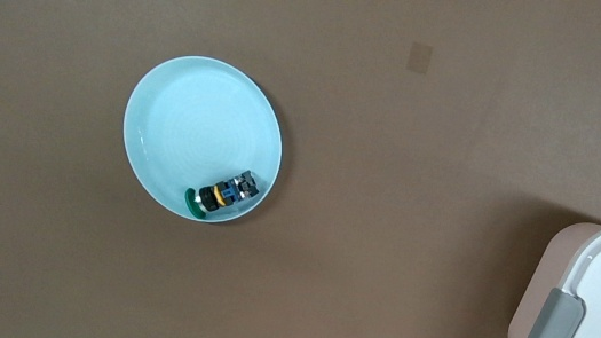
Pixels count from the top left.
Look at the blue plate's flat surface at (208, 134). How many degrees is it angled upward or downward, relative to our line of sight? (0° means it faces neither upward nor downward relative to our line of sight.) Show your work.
Normal (right, down, forward): [-0.18, 0.07, -0.98]
Result: Down by 1°.
